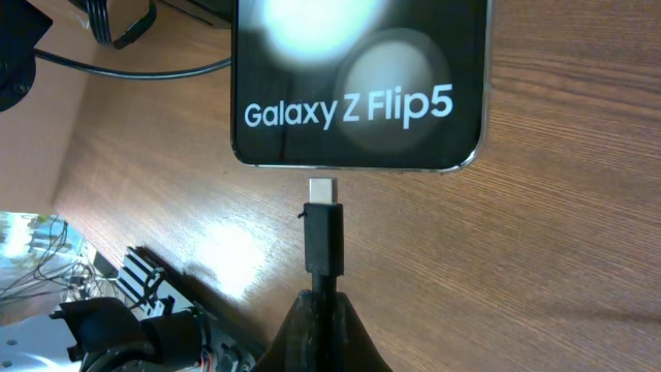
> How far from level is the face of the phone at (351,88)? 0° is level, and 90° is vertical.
10 degrees
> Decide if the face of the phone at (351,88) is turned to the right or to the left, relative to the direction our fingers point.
left
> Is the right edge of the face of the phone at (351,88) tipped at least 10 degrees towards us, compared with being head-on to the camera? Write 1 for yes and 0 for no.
1
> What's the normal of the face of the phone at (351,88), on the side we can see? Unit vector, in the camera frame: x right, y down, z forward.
x=-0.50, y=0.04, z=-0.86
